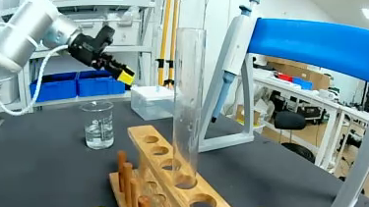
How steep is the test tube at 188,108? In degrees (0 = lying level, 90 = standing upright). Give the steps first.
Ends: upper 188,28; lower 186,188
Axis, lower to upper (right, down, forward): (0.01, -0.97, -0.25)
Up: (0.07, -0.96, -0.26)
Result: 86°
